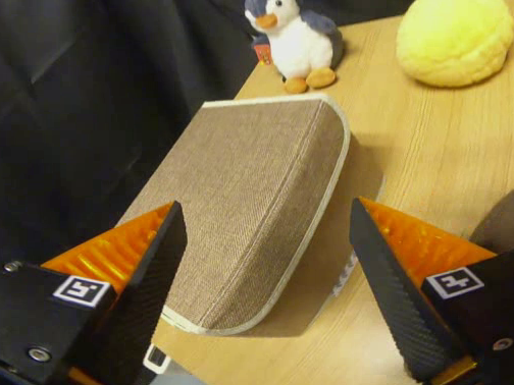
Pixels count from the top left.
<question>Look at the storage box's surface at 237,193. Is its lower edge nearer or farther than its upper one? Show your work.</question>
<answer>Normal (right, down, forward): [-0.57, -0.44, -0.69]
Result: nearer</answer>
